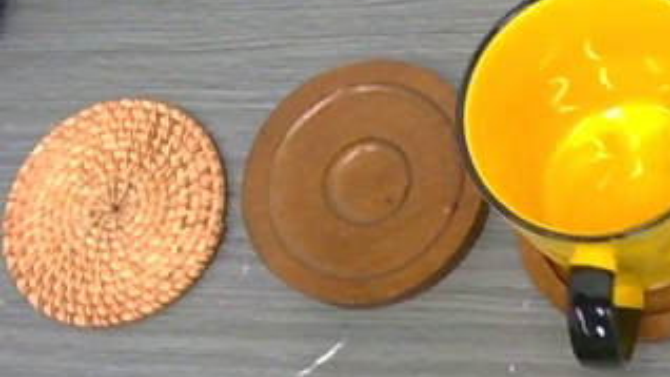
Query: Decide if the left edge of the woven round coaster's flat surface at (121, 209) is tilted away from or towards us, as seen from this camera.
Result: away from us
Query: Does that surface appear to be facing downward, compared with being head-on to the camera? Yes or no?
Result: no
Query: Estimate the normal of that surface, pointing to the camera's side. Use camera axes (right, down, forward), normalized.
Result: (-0.44, -0.34, -0.83)
